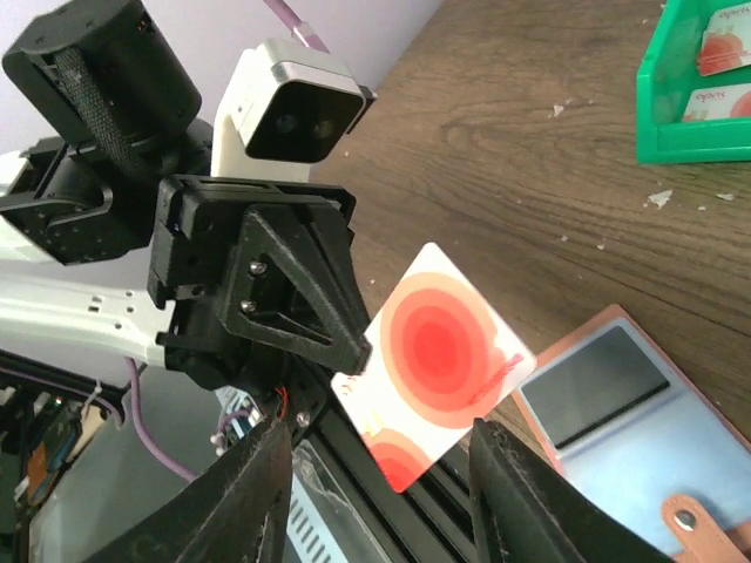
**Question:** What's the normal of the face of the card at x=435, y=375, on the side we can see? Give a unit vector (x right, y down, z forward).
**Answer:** x=-0.71, y=0.07, z=-0.70

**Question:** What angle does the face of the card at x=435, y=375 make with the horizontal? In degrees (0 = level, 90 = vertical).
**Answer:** 32°.

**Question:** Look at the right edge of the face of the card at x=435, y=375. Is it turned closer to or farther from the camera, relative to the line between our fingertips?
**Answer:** Closer.

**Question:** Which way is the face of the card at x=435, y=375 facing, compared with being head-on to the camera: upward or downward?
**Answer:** Down.

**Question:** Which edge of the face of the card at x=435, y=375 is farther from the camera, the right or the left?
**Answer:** Left.

